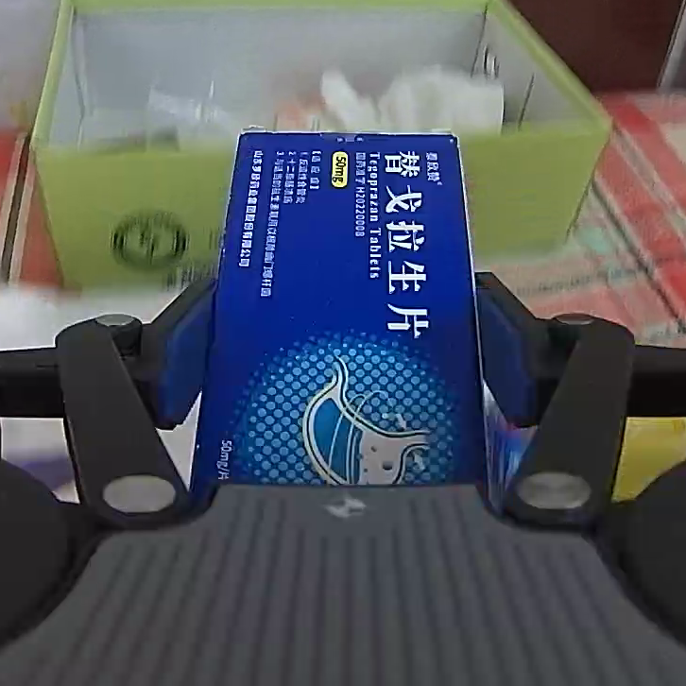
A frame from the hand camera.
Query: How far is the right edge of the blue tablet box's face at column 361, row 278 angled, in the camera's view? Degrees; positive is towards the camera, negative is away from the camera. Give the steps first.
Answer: Normal (right, down, forward): [-0.06, -0.47, -0.88]
Result: 3
